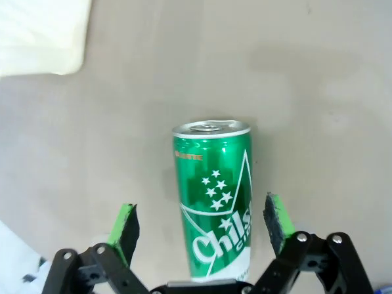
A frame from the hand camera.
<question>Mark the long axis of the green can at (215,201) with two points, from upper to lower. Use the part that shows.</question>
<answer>(213,120) and (218,282)</answer>
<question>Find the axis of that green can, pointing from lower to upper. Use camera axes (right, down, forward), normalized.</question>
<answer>(-0.05, -0.98, -0.21)</answer>
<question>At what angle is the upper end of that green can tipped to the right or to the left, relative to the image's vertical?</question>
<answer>to the left by 2°</answer>
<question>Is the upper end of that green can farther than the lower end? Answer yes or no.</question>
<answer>no</answer>
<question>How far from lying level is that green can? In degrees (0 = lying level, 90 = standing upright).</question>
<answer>4°</answer>
